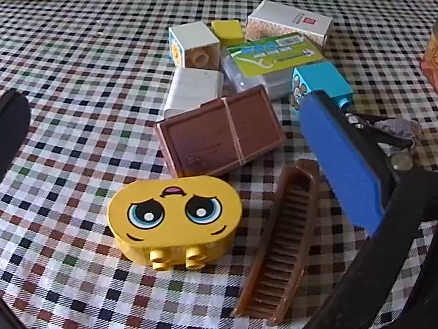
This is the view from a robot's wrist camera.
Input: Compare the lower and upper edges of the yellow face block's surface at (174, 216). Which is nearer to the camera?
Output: Lower
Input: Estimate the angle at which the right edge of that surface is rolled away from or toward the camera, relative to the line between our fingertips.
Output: 3 degrees toward
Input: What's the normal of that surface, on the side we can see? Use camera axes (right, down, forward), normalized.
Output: x=0.07, y=-0.55, z=-0.83
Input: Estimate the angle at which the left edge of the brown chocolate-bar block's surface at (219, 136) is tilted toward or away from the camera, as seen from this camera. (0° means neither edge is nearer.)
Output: 19 degrees toward
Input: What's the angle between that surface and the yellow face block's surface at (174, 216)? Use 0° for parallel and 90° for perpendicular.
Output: 35 degrees
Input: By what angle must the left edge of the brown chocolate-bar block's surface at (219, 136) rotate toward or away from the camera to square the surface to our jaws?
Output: Turn it 9 degrees away from the camera
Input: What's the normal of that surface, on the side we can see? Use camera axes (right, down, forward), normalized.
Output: x=0.33, y=-0.02, z=-0.94
